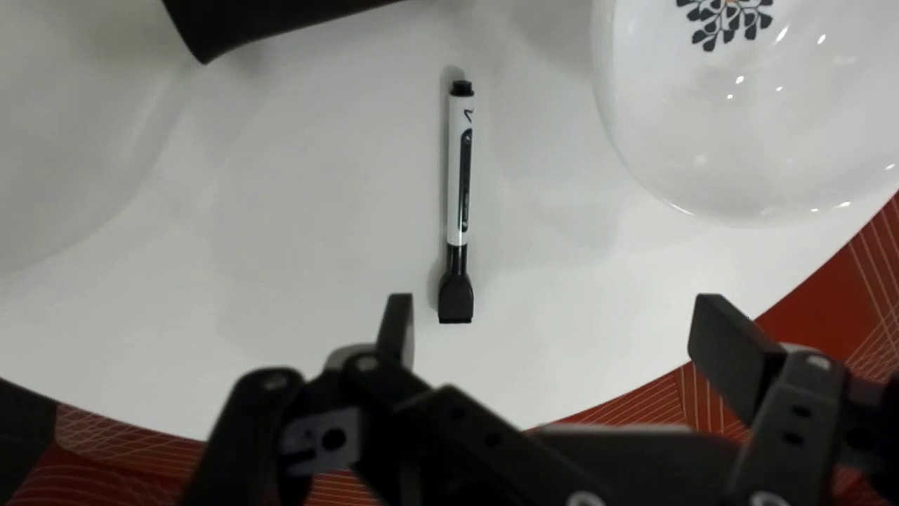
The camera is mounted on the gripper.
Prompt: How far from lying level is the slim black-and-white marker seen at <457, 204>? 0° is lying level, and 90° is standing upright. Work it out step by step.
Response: Ends: lower <455, 323>; upper <460, 78>
Axis, upper to lower (right, down, forward): (-0.01, 0.89, 0.46)
Up: (0.08, 0.50, -0.86)
Result: 2 deg

